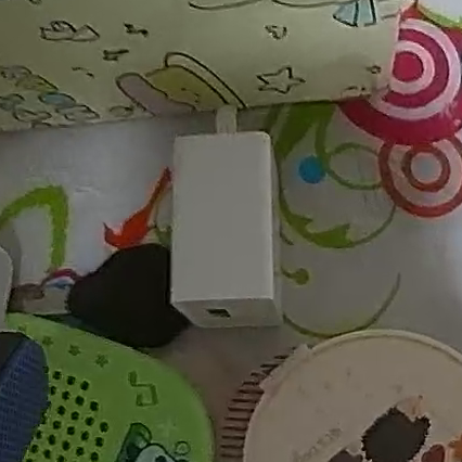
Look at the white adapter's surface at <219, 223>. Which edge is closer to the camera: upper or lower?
The lower edge
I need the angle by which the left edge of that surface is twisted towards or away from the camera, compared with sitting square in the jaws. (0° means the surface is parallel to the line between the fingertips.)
5 degrees away from the camera
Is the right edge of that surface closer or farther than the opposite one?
Closer
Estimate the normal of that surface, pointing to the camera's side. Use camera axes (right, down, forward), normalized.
(-0.15, -0.29, -0.95)
